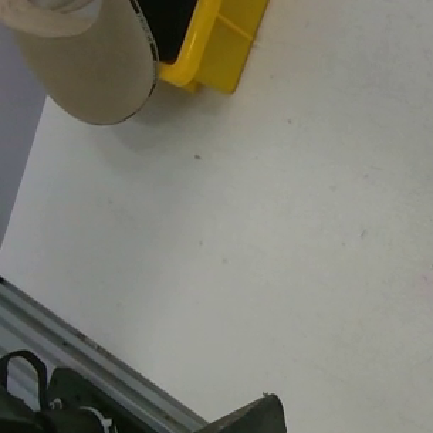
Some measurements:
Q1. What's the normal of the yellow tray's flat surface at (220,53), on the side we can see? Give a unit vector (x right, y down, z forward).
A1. x=0.65, y=0.42, z=-0.63

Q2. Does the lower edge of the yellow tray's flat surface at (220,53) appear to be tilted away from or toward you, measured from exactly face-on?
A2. away

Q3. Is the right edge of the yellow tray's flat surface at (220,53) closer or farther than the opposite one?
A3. farther

